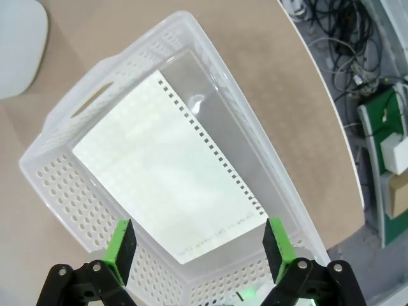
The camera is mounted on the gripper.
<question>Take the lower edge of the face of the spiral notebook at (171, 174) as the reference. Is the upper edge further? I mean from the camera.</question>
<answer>Nope</answer>
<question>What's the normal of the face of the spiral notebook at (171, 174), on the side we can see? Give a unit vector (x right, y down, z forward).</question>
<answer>[-0.02, 0.32, -0.95]</answer>
